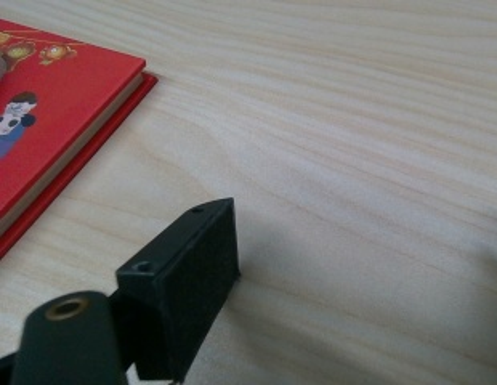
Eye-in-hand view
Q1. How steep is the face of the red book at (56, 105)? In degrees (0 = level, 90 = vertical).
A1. 1 deg

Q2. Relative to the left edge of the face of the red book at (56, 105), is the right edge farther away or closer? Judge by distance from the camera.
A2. closer

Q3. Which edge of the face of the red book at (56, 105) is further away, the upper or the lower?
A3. upper

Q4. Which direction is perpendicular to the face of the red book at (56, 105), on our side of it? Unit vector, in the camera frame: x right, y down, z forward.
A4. x=-0.20, y=-0.48, z=-0.85

